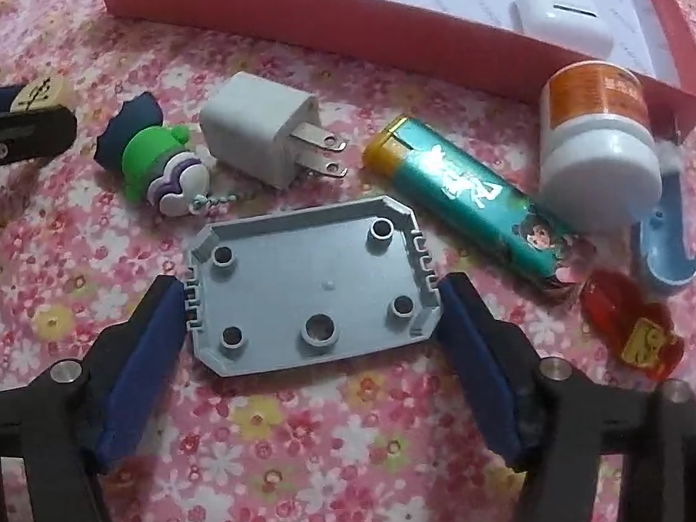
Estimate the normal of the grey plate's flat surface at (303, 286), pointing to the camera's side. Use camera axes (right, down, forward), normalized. [0.02, -0.40, -0.92]
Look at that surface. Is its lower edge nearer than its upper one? yep
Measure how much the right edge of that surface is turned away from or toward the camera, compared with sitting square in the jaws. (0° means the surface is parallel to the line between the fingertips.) toward by 3°
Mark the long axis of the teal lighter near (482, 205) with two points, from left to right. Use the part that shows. (377, 130) and (583, 283)
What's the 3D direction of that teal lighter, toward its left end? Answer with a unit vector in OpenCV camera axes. [-0.74, -0.63, 0.24]
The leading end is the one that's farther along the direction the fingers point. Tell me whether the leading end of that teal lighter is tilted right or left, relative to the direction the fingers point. left
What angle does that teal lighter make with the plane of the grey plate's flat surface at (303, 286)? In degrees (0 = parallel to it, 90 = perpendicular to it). 1°
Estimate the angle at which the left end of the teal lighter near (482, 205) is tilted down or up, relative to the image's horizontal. up by 36°
